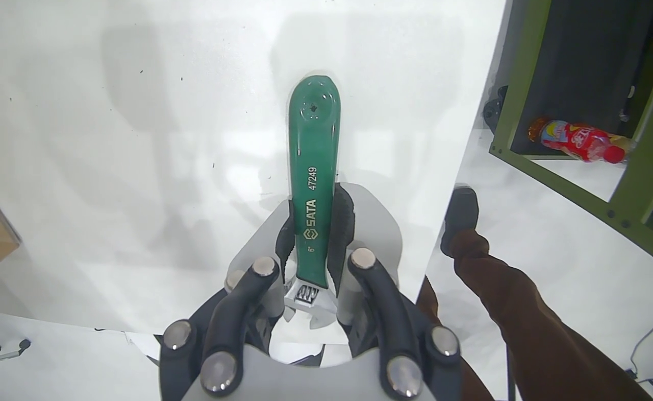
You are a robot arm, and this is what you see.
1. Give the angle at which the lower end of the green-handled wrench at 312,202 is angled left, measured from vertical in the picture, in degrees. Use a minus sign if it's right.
1
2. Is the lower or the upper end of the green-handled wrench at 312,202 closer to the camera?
The upper end
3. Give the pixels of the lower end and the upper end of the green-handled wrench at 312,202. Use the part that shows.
310,327 and 313,75
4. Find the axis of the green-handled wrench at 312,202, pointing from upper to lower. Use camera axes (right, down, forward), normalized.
[-0.04, 0.92, 0.40]
